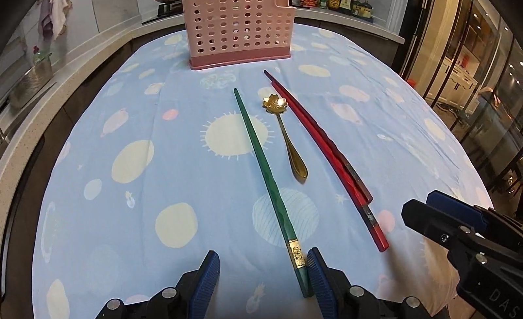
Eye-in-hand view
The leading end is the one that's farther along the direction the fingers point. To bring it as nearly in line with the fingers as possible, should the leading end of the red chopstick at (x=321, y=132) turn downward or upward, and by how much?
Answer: turn it down by 45°
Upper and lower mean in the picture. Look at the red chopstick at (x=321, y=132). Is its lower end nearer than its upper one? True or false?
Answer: true
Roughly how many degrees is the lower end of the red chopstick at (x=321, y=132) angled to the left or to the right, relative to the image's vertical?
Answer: right by 40°
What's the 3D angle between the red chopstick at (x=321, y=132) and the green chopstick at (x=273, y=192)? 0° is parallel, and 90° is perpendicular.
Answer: 6°
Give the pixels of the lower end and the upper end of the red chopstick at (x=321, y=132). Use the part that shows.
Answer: (x=371, y=201) and (x=263, y=71)
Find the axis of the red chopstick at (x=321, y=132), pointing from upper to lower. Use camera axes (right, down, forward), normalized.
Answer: x=0.37, y=0.70, z=-0.61
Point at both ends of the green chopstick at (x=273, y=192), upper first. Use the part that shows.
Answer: (x=234, y=88) and (x=310, y=297)
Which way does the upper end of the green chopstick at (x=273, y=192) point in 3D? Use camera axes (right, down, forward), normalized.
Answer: x=-0.27, y=-0.72, z=0.64
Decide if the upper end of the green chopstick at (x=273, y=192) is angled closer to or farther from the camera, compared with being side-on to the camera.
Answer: farther
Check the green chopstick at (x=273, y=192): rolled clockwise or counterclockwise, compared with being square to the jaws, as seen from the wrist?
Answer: CCW
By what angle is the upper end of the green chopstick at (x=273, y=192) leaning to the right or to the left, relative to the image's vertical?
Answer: left by 20°
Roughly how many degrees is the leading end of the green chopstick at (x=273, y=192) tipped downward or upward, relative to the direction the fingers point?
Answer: up by 45°
